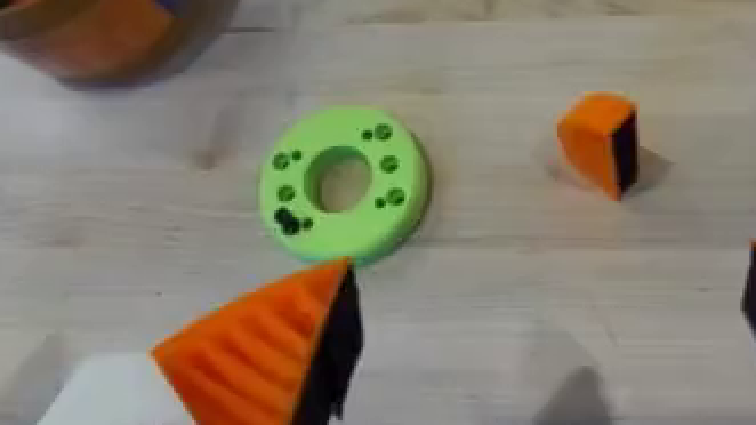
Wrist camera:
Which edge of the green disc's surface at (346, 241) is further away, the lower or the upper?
upper
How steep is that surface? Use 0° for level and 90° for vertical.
1°
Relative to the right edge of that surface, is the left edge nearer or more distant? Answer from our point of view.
more distant
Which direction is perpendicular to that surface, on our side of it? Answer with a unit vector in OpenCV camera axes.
(-0.32, -0.30, -0.90)
